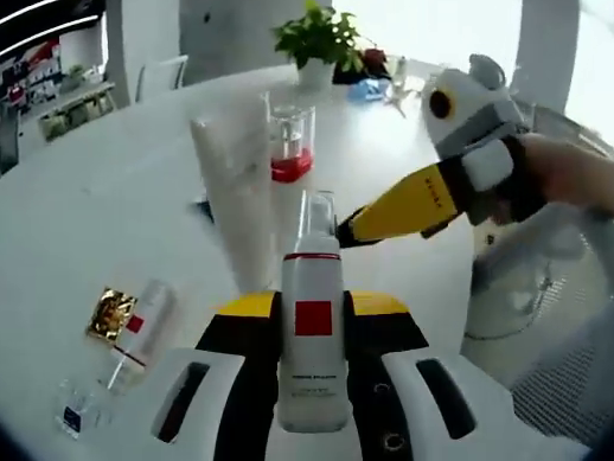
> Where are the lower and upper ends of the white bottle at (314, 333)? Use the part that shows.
(317, 432) and (310, 231)
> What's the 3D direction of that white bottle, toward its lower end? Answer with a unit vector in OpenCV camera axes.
(0.03, 0.88, -0.47)
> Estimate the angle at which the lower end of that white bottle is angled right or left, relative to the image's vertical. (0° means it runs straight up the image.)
right by 2 degrees
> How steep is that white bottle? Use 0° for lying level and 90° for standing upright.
17 degrees
